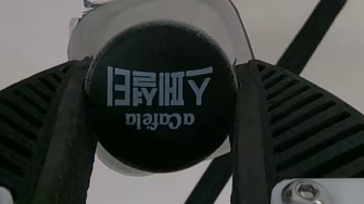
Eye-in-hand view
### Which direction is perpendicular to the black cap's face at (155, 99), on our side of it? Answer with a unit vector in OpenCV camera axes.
x=-0.02, y=0.18, z=-0.98

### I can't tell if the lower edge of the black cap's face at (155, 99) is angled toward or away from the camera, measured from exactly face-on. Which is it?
Away

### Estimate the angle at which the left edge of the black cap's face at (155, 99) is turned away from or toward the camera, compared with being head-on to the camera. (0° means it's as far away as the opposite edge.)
5 deg away

